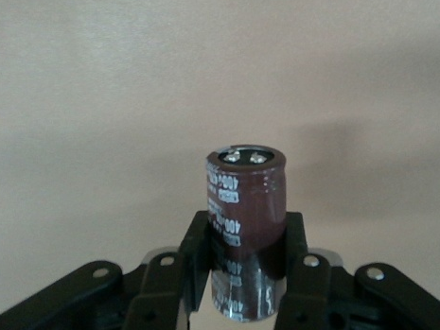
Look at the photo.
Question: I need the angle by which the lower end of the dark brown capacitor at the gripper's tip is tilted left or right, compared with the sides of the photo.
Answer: Right by 3 deg

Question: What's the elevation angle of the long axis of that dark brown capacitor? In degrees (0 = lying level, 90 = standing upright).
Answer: 3 deg

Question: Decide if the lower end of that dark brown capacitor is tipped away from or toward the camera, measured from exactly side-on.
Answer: Away

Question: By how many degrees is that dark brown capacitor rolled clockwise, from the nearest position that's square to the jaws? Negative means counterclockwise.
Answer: -1

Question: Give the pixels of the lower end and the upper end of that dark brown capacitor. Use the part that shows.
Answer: (x=251, y=321) and (x=243, y=144)

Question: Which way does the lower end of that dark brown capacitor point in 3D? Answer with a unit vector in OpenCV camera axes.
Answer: x=0.06, y=0.96, z=0.27

